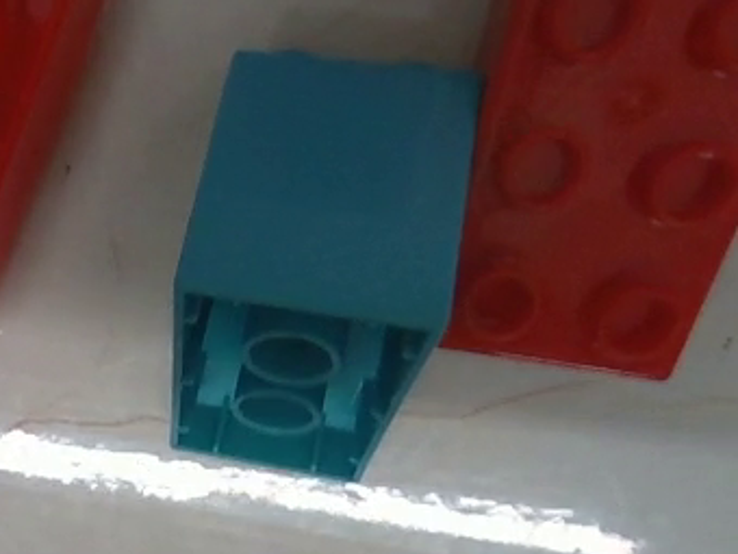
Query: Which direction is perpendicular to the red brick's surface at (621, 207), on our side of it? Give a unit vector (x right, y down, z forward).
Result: [0.07, 0.17, -0.98]
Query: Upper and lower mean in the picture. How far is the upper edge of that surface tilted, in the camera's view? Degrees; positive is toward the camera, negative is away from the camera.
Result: 8
